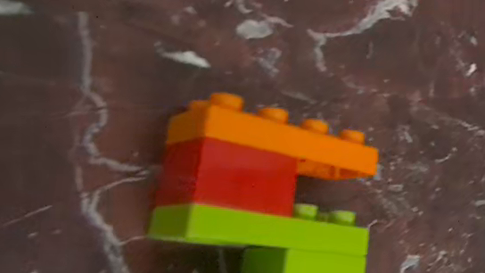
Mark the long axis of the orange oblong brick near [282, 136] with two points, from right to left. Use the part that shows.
[378, 166] and [175, 102]
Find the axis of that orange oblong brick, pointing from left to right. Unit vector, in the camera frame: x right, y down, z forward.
(0.88, 0.27, 0.40)
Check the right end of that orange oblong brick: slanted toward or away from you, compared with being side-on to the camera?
Away.
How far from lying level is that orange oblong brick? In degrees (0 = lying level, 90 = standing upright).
1 degree.
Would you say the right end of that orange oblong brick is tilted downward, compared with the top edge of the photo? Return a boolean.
True
